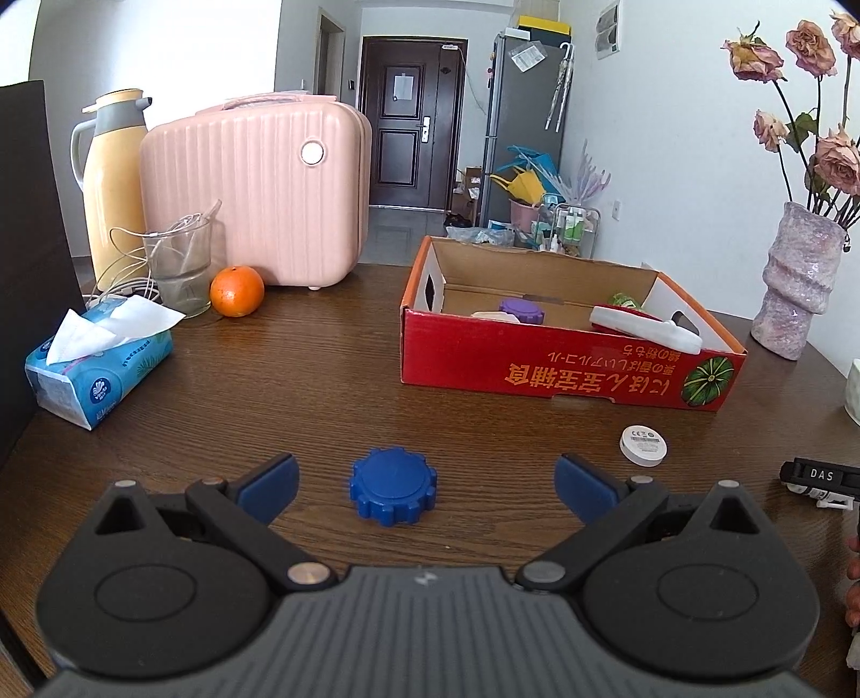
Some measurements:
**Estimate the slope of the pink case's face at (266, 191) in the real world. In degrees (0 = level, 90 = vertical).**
89 deg.

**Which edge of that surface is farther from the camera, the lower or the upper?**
Lower.

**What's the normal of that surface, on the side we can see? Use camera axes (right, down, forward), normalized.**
[0.00, 0.53, -0.85]

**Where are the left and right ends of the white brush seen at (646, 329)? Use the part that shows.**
(590, 312) and (701, 347)

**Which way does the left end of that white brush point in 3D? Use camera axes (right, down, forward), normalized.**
[0.09, -0.17, 0.98]

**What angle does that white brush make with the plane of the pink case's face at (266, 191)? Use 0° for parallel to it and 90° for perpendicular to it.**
67 deg.

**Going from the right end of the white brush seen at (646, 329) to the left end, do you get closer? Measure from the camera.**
No.

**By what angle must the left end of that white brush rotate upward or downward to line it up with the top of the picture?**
Turn it 17 deg down.

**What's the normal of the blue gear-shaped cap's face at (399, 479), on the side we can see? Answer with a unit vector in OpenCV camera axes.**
[0.07, -0.84, -0.53]

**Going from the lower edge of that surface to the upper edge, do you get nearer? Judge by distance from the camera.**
No.

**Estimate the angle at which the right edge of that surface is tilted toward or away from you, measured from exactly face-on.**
2 deg away.

